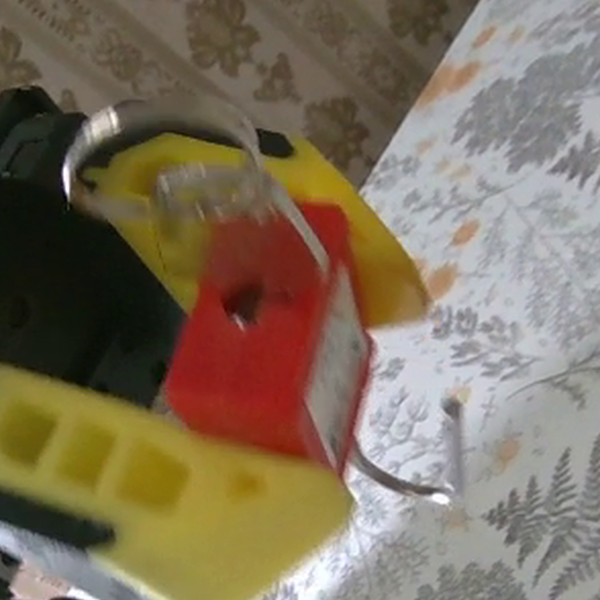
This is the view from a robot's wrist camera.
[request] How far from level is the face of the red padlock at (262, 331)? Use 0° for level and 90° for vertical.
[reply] 41 deg
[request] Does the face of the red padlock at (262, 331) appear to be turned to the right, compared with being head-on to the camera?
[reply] no
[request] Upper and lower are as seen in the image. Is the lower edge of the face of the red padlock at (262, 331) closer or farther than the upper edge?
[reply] closer
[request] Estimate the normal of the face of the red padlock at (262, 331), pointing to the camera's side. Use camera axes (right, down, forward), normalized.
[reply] [-0.17, -0.57, -0.80]
